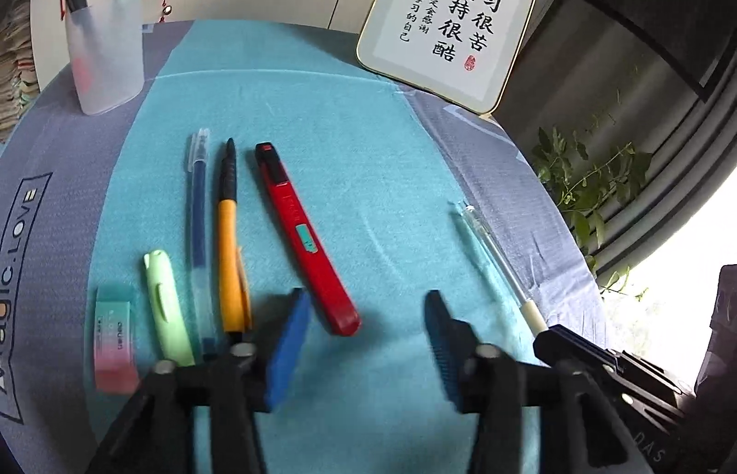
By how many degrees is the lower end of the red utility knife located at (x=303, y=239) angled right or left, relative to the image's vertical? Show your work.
Ends: lower (x=352, y=334); upper (x=261, y=142)
Result: 25 degrees right
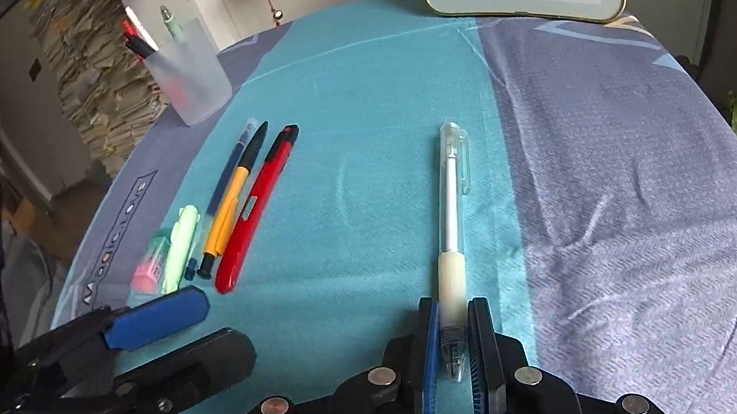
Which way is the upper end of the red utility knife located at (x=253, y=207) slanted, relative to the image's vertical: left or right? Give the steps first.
Ends: upper (x=294, y=124); lower (x=221, y=293)
Result: right
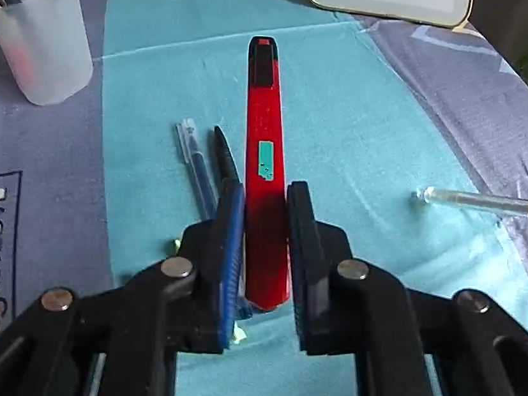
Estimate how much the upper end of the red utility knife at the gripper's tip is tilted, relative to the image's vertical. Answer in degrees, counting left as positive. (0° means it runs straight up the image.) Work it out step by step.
Ends: upper (x=262, y=36); lower (x=269, y=310)
Result: 2
